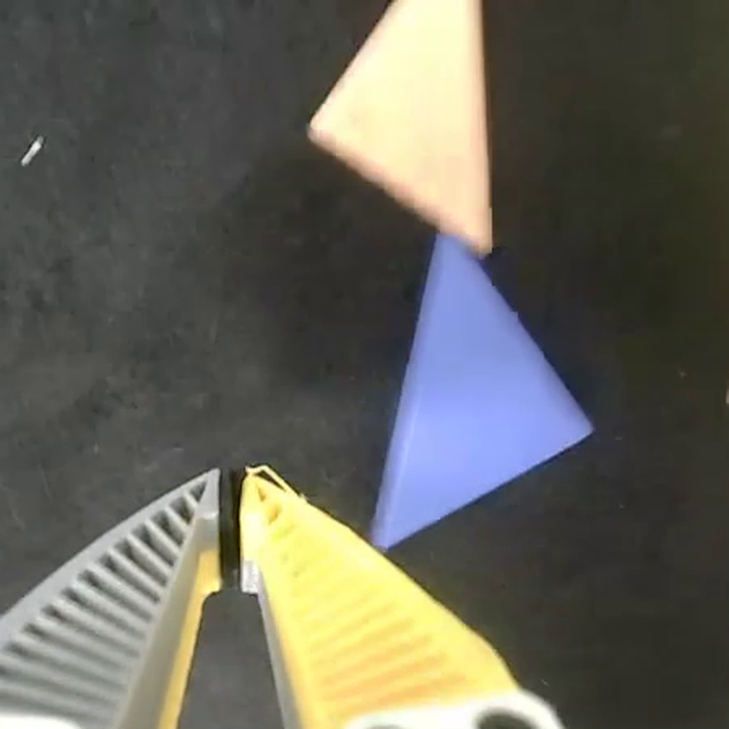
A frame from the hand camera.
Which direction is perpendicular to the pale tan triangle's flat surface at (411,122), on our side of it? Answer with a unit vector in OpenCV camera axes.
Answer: x=0.12, y=0.48, z=-0.87
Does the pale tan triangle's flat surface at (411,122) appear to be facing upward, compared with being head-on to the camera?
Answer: no
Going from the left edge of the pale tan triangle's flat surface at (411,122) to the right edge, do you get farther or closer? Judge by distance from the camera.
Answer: farther
